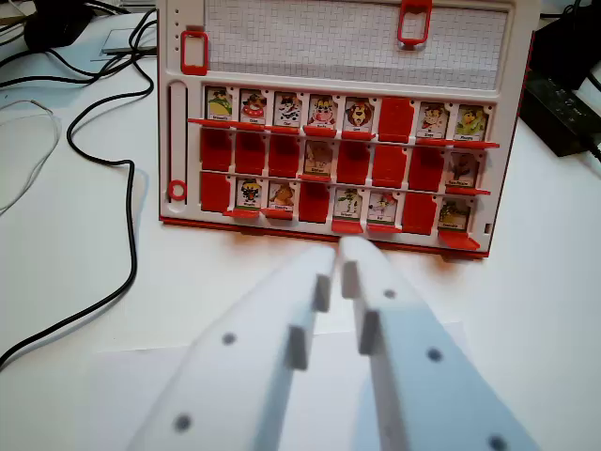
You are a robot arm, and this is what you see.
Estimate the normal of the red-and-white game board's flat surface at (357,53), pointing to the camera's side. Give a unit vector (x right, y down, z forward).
(-0.12, 0.24, -0.96)
